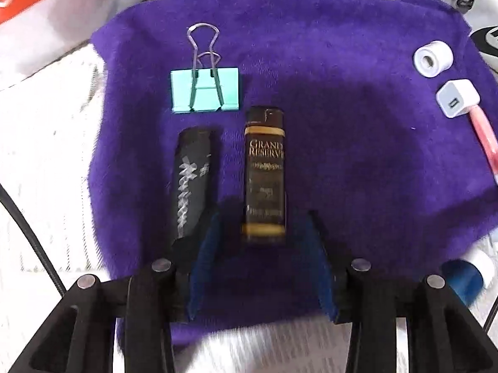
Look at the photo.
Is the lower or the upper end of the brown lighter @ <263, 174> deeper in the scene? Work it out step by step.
Ends: upper <263, 106>; lower <263, 243>
Axis, lower to upper (right, down, forward): (0.02, -0.96, 0.27)
Result: the upper end
